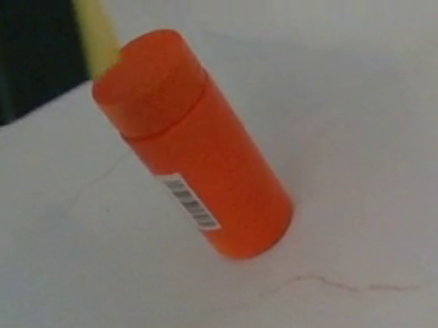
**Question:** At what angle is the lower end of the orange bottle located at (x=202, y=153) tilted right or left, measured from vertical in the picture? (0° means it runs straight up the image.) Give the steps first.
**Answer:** Ends: lower (x=271, y=246); upper (x=123, y=47)
Result: 37° right.

